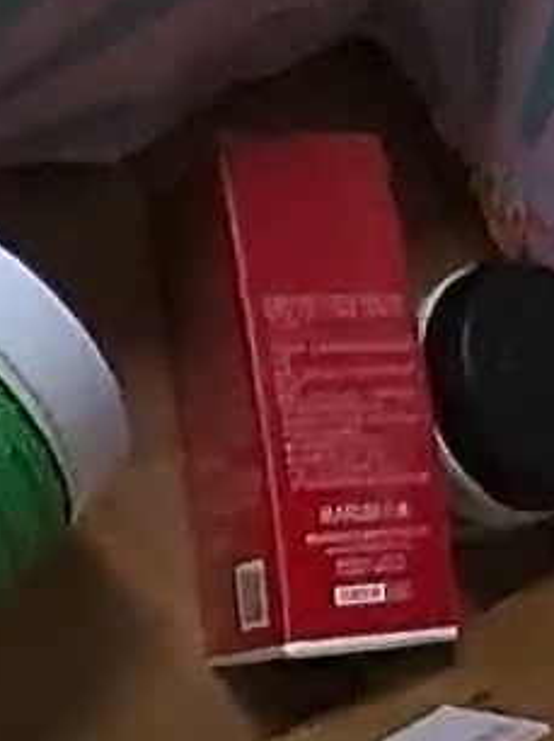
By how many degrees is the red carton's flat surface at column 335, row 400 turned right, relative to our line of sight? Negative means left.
27
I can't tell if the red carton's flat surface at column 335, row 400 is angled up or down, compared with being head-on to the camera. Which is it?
Up.
